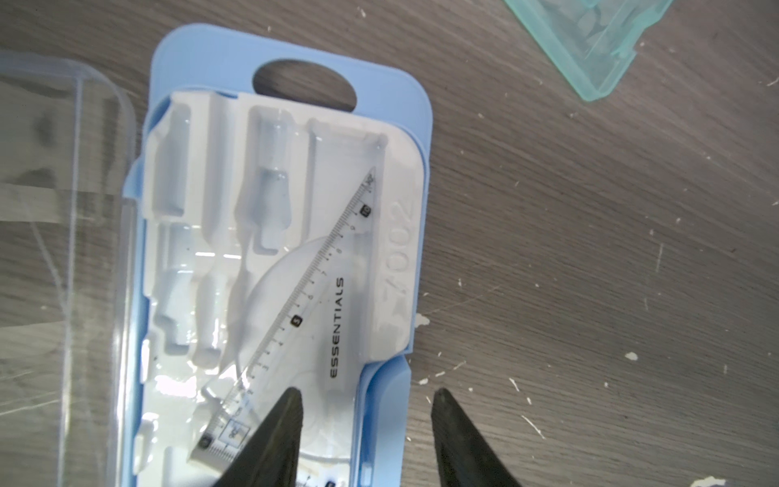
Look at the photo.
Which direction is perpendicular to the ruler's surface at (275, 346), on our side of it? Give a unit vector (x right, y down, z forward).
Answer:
x=0.19, y=0.01, z=-0.98
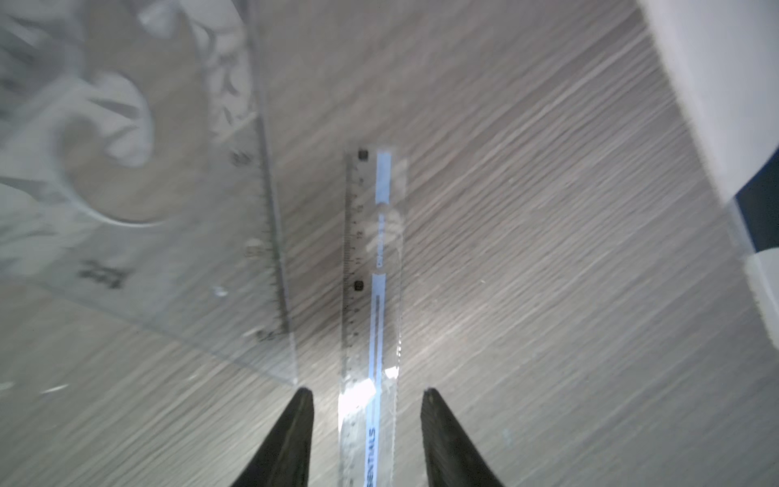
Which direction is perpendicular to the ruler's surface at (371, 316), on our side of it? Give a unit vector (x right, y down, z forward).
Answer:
x=0.14, y=0.12, z=-0.98
